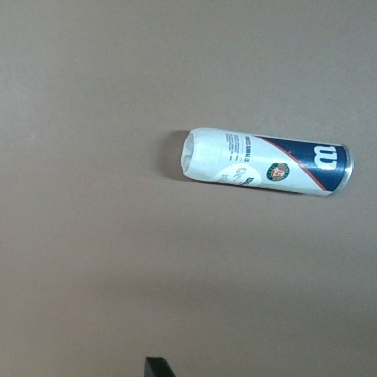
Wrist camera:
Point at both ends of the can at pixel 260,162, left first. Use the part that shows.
182,150 and 350,176
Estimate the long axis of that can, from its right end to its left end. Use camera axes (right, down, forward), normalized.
(-0.95, -0.17, -0.26)
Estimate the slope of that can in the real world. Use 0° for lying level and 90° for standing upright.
1 deg
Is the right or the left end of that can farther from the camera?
Right
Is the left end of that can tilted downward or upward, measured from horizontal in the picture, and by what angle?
9 deg up
